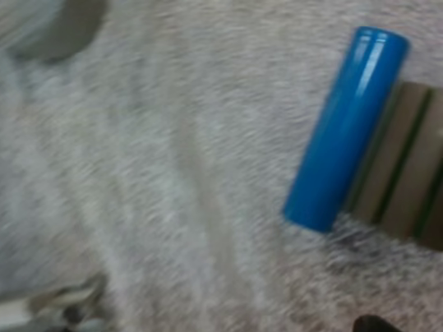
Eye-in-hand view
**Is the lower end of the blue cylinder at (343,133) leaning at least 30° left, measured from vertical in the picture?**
No

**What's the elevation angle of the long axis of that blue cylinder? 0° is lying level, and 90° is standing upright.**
0°

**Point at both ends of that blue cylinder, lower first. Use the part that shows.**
(306,227) and (384,30)

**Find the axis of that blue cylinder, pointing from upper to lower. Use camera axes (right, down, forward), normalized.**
x=-0.32, y=0.94, z=0.14

